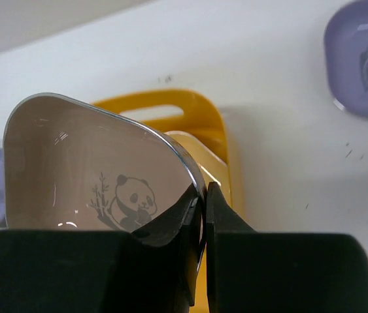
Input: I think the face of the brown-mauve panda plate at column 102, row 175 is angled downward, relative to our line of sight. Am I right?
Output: yes
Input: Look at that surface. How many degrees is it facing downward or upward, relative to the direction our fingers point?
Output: 41 deg upward
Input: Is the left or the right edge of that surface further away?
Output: the left edge
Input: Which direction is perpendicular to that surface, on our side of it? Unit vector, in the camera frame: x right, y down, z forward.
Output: (-0.36, 0.16, -0.92)
